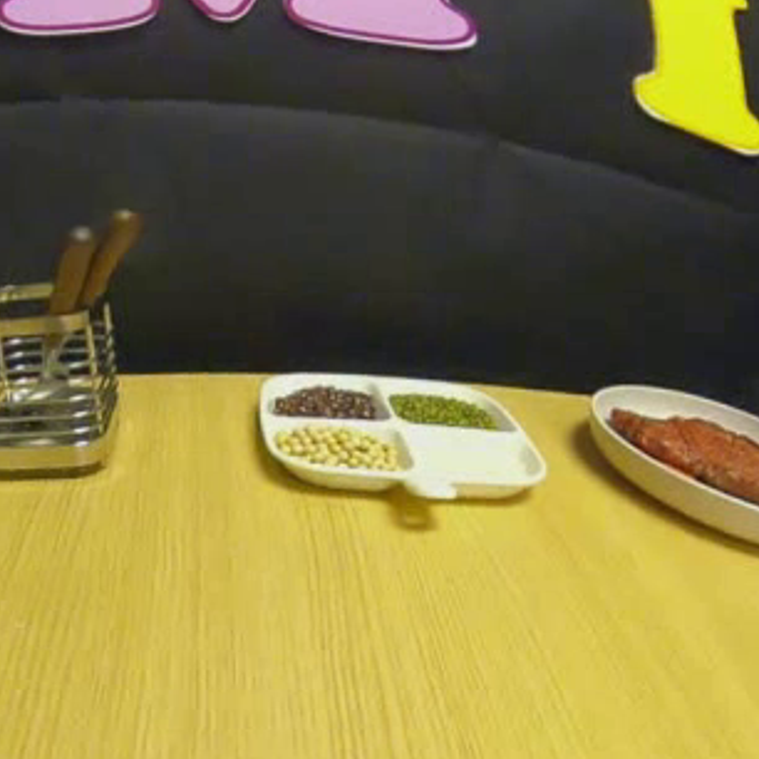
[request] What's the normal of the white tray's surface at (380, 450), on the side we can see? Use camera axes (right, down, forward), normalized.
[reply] x=0.09, y=-0.93, z=-0.37
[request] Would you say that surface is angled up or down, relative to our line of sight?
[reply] Up.
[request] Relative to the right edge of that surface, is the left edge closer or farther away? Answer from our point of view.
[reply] Closer.
